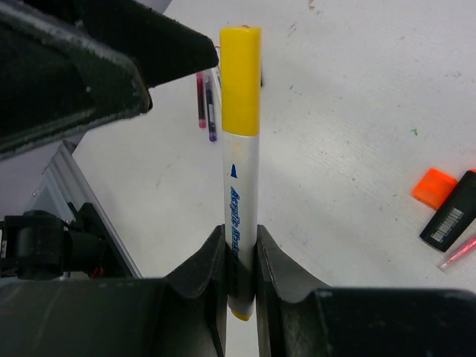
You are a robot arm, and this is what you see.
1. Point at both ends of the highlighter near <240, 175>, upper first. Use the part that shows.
<239, 27> and <241, 320>
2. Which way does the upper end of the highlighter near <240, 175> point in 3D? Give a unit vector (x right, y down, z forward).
(-0.01, -0.89, -0.45)
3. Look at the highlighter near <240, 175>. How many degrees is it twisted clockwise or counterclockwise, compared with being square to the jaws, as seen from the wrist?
0°
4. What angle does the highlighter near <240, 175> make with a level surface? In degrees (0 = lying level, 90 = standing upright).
36°
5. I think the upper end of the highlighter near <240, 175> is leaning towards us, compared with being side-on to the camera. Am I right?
Yep
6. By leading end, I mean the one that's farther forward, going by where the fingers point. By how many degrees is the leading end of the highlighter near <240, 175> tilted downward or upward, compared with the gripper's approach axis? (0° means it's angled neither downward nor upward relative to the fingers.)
Upward by 67°
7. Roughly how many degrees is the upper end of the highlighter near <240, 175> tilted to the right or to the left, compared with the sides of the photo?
To the left by 1°
